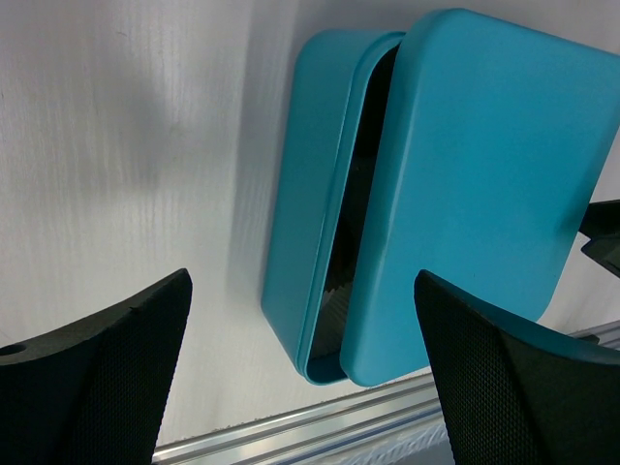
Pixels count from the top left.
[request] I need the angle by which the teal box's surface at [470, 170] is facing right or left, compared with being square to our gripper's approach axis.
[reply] 29 degrees right.
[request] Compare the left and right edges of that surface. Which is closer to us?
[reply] Left.
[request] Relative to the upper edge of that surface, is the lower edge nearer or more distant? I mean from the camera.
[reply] More distant.
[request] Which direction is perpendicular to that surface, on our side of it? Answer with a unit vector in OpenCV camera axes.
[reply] [0.46, 0.40, -0.80]
